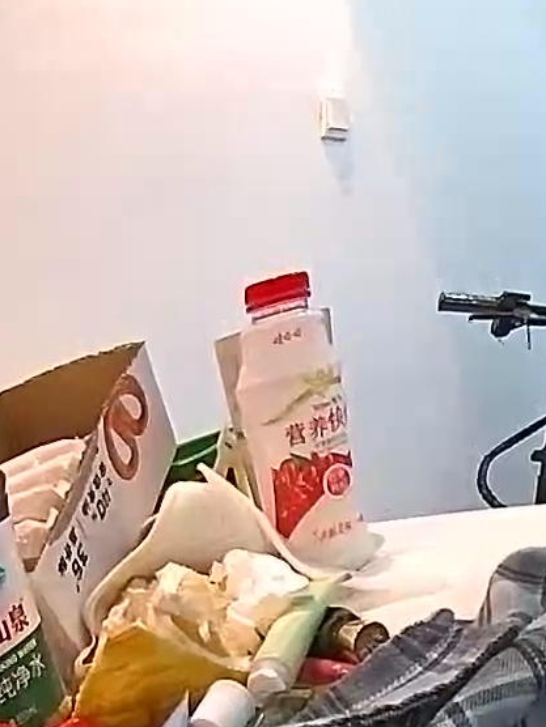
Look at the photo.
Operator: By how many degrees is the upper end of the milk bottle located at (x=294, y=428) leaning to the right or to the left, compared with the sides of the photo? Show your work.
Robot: Ends: upper (x=268, y=279); lower (x=329, y=576)
Result: Left by 12°.
